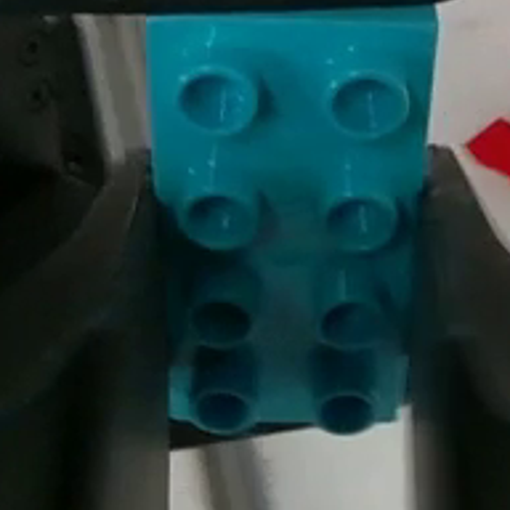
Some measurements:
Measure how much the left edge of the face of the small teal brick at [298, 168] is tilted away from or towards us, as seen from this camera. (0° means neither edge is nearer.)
0°
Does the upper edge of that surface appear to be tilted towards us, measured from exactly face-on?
yes
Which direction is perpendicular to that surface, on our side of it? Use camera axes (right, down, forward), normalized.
x=-0.04, y=0.56, z=-0.83
